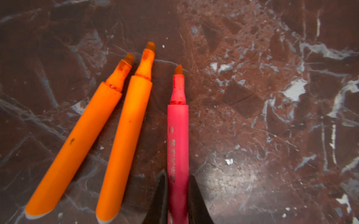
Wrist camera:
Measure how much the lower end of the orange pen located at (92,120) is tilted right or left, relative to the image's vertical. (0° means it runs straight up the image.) left by 31°
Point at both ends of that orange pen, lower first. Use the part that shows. (33,219) and (132,54)
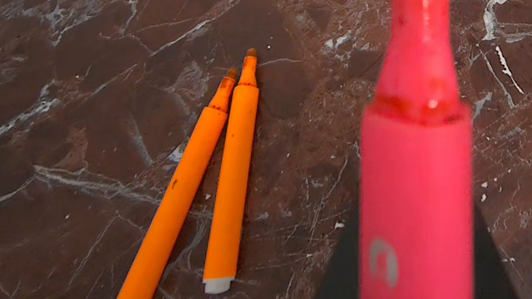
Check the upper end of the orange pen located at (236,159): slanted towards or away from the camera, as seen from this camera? away
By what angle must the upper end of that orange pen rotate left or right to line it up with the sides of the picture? turn it left by 8°
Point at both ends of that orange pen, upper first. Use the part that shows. (251,49) and (217,293)
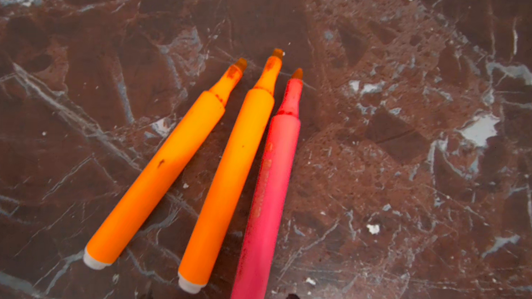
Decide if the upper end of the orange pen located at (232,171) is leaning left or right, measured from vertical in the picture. right
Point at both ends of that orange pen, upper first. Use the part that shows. (279,49) and (186,291)
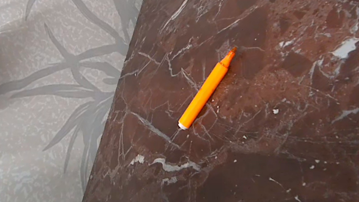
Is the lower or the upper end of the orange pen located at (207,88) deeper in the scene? lower
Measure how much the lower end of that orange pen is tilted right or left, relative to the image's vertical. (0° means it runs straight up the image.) left by 34°
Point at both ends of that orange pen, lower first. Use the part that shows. (180,128) and (235,47)
